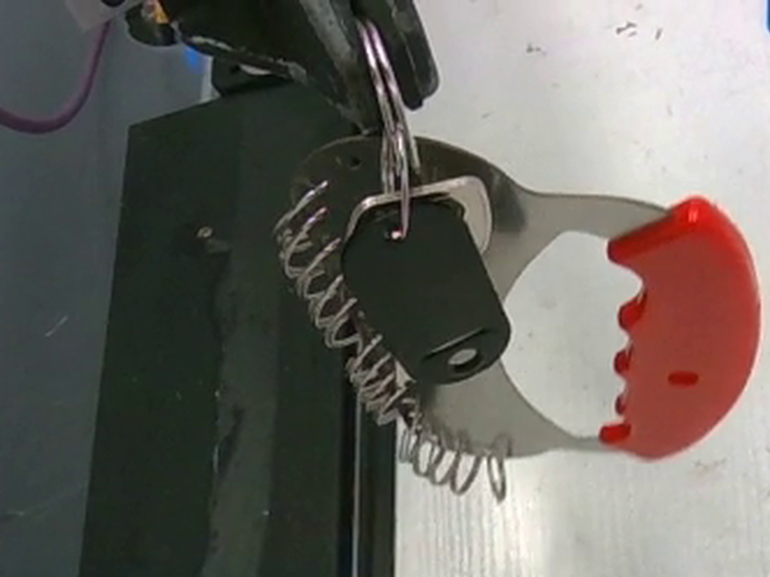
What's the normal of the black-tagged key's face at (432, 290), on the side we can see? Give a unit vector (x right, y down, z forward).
x=0.11, y=0.60, z=-0.79
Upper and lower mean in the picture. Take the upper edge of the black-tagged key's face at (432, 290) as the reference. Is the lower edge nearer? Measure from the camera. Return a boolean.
False
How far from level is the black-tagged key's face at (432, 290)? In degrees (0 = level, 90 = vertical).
74°
